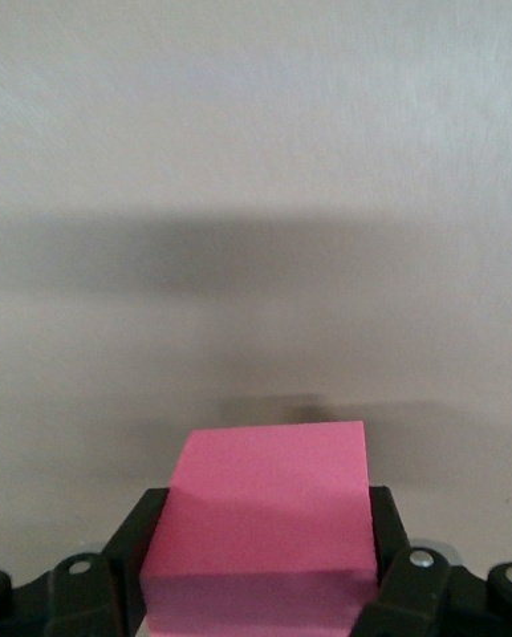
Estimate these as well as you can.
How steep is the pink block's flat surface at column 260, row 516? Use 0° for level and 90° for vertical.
82°

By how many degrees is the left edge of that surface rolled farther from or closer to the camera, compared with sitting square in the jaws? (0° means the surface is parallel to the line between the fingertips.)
6° farther

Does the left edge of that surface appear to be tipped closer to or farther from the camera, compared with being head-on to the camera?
farther

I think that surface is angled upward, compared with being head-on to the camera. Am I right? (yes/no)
yes

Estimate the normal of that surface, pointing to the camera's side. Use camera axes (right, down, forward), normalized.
(-0.14, -0.91, -0.39)

